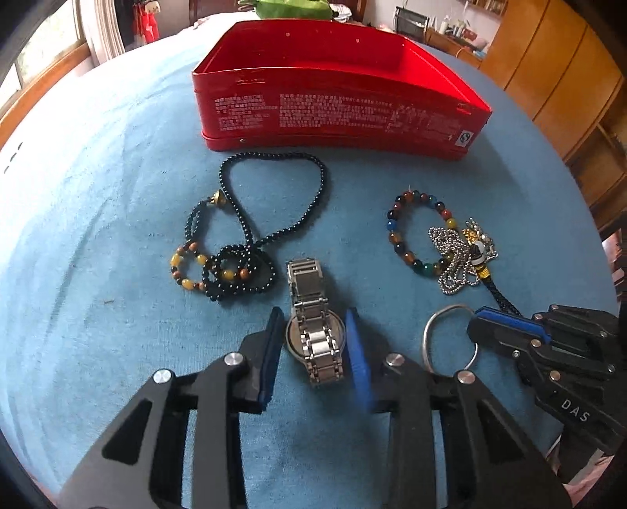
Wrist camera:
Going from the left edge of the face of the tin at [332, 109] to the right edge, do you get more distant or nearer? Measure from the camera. more distant
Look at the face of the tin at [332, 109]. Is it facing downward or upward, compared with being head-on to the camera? down
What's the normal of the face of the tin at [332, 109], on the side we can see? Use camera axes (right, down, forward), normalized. x=0.12, y=0.90, z=-0.43
